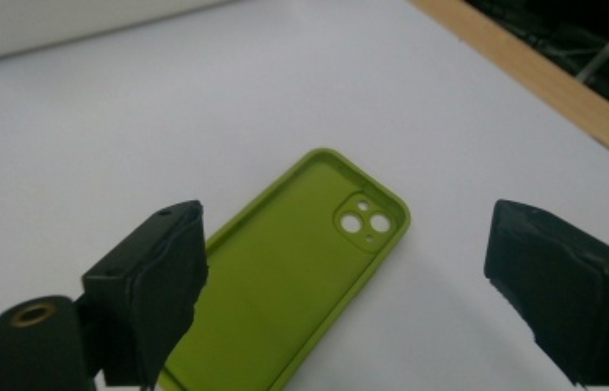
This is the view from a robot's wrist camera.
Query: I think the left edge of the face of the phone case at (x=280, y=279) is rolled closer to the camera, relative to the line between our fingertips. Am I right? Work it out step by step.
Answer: Normal (right, down, forward): x=0.13, y=-0.50, z=-0.86
Line between the fingertips: x=1.00, y=0.01, z=-0.02
Result: yes
